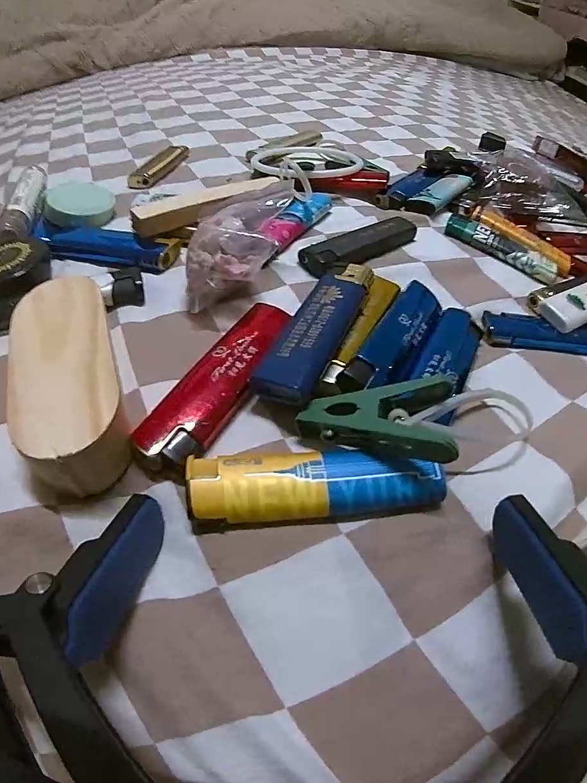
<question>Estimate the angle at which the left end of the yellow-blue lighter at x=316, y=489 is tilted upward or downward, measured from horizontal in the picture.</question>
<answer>Downward by 2 deg</answer>
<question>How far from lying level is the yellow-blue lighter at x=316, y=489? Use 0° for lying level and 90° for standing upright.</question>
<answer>2 deg</answer>
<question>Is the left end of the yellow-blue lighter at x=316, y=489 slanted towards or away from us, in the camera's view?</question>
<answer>Towards us</answer>
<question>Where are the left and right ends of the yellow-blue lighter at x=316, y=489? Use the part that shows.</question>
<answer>x=185, y=489 and x=447, y=482</answer>
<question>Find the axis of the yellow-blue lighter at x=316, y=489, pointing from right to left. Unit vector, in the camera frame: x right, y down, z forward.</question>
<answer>[-0.99, -0.02, -0.11]</answer>
